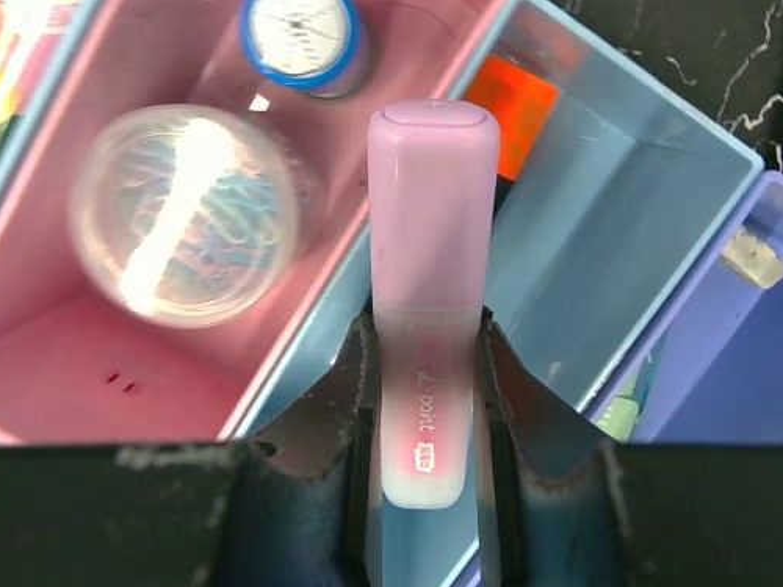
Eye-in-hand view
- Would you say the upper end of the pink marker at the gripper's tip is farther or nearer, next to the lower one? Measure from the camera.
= nearer
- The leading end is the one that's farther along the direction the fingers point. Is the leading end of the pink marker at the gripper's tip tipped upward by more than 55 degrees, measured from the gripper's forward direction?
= yes
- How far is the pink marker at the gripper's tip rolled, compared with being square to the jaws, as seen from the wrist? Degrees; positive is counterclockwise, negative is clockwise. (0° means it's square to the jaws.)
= -3
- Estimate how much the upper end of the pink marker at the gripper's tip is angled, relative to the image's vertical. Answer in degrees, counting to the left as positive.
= -2
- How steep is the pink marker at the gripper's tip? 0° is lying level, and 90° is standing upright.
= 19 degrees
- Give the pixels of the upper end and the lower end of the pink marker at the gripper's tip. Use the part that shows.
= (436, 101) and (423, 508)
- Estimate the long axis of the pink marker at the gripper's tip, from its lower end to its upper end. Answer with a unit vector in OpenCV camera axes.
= [-0.01, -0.83, -0.56]
